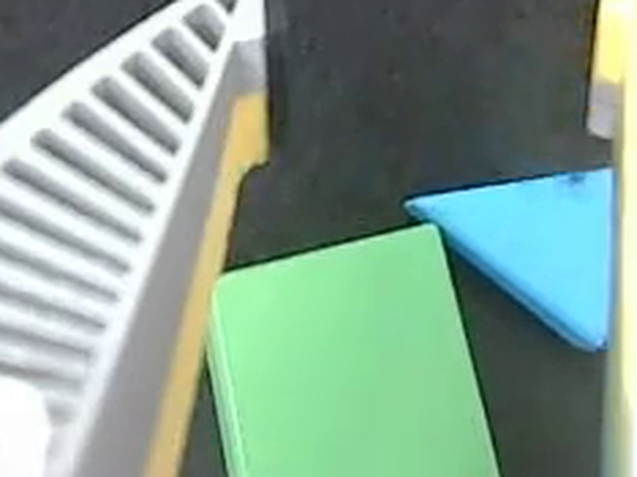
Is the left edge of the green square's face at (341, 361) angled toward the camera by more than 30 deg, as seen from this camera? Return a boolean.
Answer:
False
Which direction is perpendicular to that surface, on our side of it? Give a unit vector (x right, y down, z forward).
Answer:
x=0.23, y=-0.07, z=-0.97
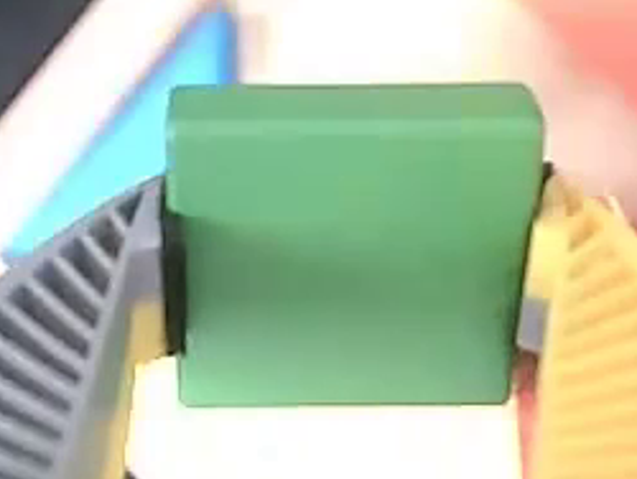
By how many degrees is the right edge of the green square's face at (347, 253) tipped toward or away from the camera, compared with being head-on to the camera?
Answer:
Away by 3 deg
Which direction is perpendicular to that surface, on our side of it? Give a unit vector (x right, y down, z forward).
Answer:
x=0.02, y=0.54, z=-0.84
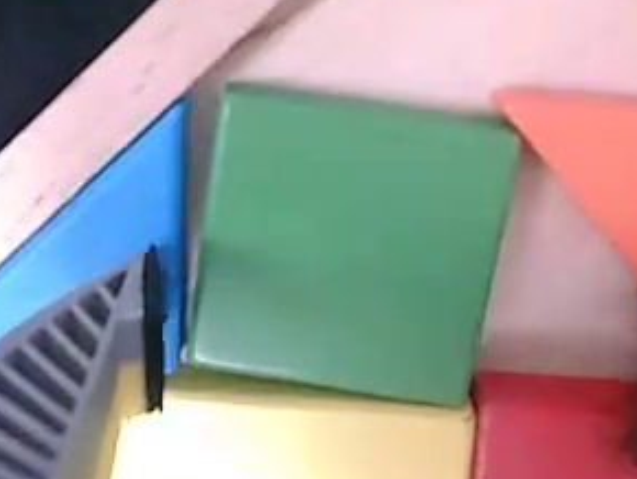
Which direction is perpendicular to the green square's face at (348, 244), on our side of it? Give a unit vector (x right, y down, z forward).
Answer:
x=0.02, y=0.35, z=-0.94
